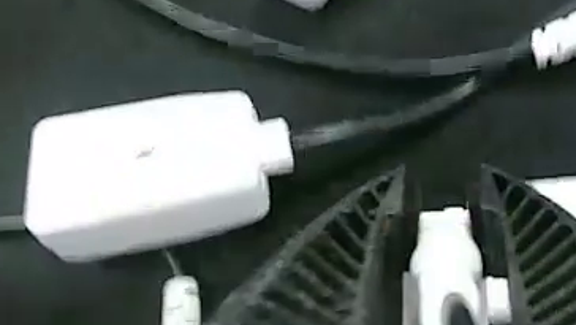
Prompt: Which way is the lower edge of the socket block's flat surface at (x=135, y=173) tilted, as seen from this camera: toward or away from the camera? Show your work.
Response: Normal (right, down, forward): [-0.11, -0.27, -0.96]
Result: Toward

